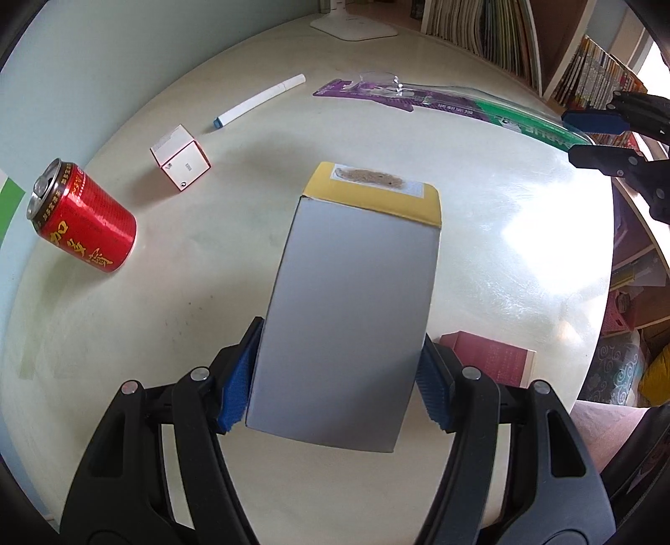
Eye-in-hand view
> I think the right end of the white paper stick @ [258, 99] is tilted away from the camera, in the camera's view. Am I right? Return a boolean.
true
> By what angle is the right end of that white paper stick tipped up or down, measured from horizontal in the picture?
28 degrees up
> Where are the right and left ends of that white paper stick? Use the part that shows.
[304, 77] and [214, 125]
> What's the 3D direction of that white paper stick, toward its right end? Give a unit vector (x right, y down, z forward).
x=0.76, y=-0.63, z=0.16
